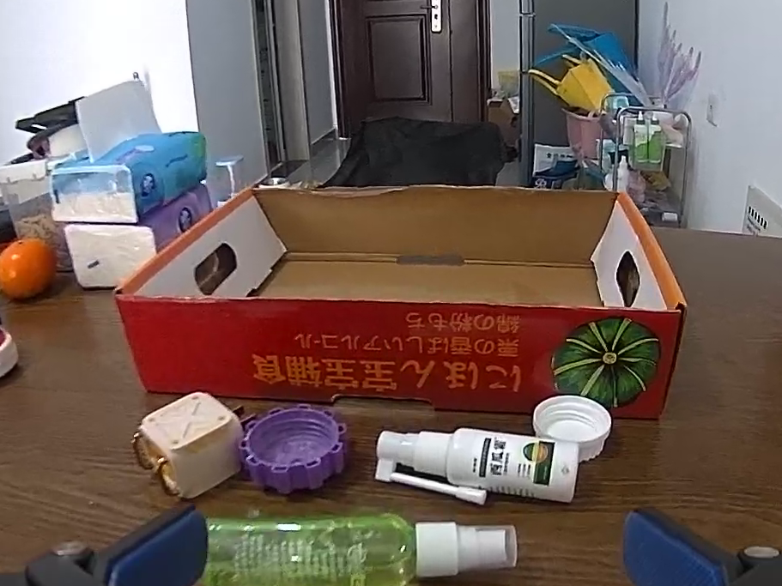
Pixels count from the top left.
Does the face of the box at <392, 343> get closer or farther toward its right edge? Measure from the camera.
Closer
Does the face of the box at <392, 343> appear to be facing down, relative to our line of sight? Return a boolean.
True
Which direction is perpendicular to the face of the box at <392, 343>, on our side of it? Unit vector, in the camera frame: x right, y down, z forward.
(-0.17, 0.47, -0.86)
